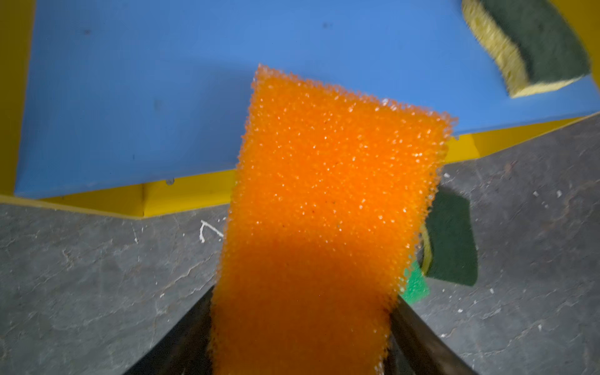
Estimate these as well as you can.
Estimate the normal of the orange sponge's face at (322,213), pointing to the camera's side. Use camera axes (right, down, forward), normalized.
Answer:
[-0.01, 0.08, -1.00]
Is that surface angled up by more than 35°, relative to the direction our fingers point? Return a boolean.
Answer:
False
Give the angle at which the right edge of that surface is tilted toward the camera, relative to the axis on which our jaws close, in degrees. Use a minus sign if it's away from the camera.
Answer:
1
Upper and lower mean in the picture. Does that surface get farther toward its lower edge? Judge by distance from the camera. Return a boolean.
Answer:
True
